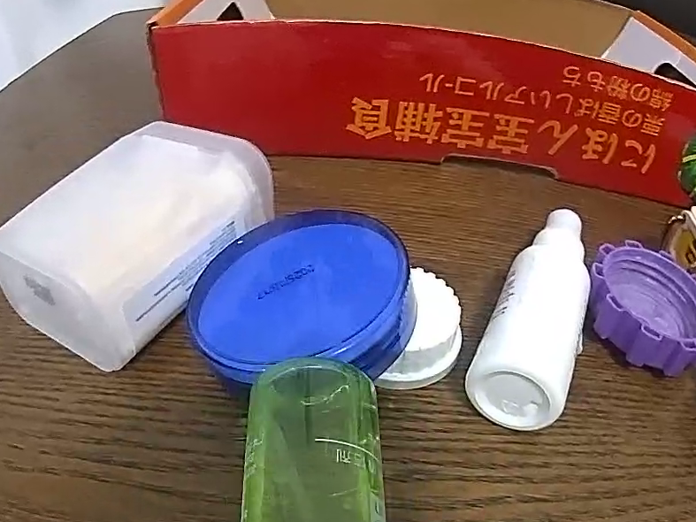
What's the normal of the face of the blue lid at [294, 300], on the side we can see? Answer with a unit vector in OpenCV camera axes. (-0.18, -0.71, -0.68)
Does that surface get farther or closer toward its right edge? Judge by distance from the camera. closer
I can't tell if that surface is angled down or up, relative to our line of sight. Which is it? up
